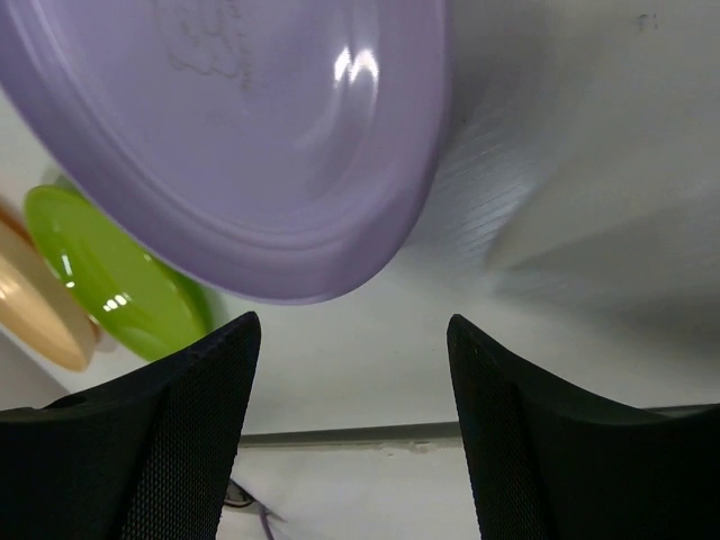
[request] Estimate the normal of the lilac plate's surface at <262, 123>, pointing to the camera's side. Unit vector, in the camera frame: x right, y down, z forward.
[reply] x=-0.49, y=0.56, z=-0.67
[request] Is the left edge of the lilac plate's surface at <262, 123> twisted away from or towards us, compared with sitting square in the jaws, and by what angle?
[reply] Away from us by 28°.
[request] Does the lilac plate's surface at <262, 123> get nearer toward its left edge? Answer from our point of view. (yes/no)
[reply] No.
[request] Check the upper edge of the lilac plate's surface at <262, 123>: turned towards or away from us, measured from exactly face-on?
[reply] Towards us.
